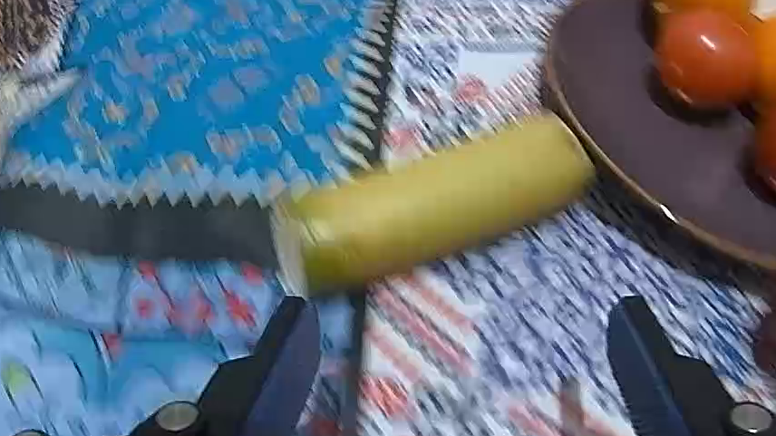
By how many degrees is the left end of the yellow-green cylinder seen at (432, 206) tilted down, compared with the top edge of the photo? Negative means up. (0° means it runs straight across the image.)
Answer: 21
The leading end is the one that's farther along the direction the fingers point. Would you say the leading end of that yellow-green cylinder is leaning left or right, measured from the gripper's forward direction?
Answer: Right.
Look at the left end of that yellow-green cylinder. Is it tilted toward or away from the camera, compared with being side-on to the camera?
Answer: Toward the camera.
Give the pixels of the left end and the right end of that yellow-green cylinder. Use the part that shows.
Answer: (280, 263) and (585, 147)
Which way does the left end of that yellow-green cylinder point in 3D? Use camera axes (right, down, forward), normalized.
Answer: [-0.92, 0.35, -0.16]
